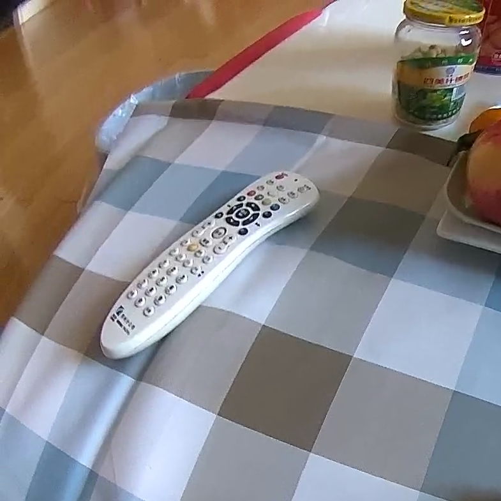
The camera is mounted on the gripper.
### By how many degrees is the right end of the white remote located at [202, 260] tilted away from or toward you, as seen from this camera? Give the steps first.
Ends: right [308, 175]; left [107, 357]
Axis, left to right (right, down, forward): x=0.72, y=-0.59, z=0.36
Result: away by 17 degrees

